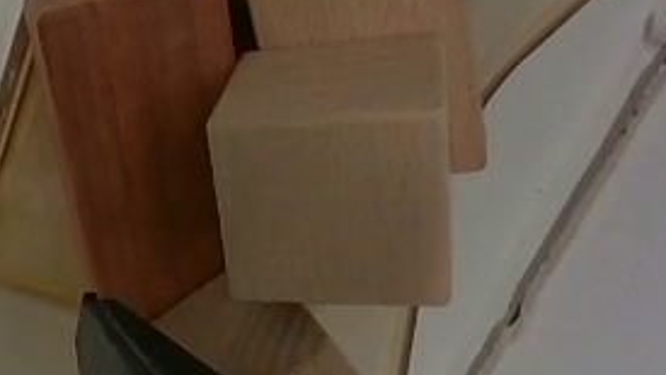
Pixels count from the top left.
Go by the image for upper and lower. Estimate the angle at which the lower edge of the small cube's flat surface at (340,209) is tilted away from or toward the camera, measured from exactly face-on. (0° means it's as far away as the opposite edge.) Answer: Away by 25°.
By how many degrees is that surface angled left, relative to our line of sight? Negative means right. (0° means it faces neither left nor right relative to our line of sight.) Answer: 6
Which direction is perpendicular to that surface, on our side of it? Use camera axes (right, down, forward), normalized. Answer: (-0.11, 0.41, -0.91)
